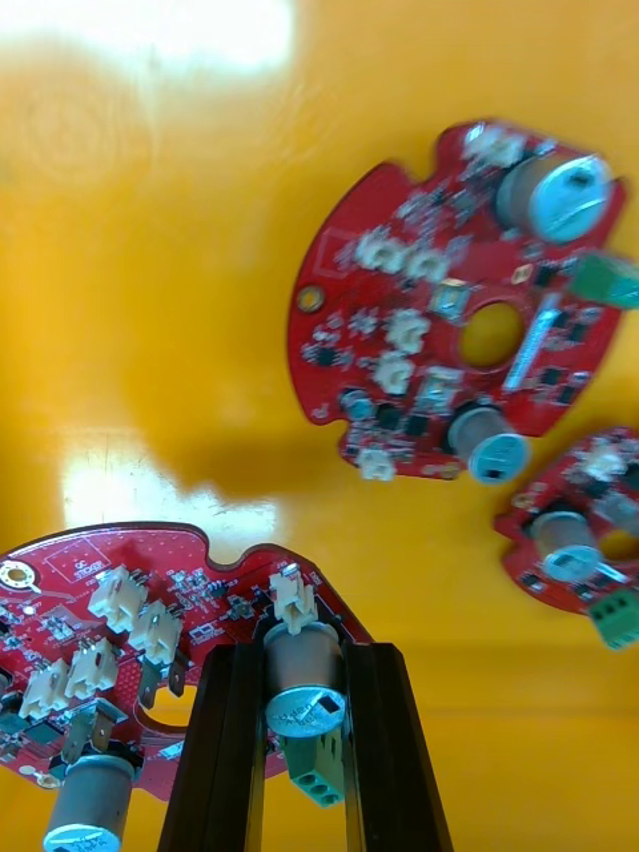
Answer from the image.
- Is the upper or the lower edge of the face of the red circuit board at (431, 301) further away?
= The lower edge
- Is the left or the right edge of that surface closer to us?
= The left edge
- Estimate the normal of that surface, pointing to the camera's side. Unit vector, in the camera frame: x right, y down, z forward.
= (0.17, 0.51, -0.85)
